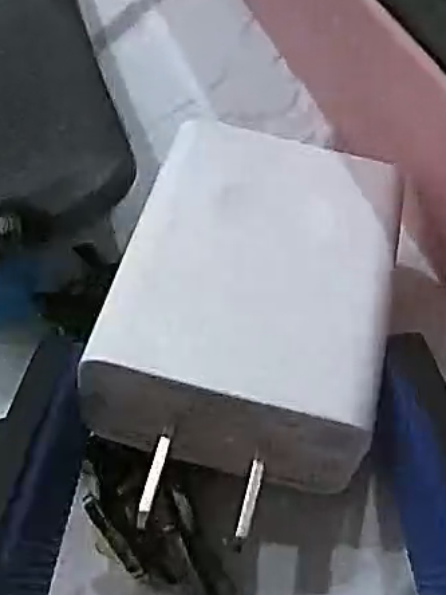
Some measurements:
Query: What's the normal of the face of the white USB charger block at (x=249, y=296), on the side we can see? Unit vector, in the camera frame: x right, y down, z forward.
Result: x=0.03, y=-0.60, z=-0.80
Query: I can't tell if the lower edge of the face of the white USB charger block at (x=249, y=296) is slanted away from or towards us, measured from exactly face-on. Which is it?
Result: towards
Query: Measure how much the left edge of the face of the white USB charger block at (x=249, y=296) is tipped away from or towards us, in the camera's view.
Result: 4° towards
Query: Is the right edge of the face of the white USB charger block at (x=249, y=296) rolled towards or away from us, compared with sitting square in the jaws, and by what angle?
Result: 1° away
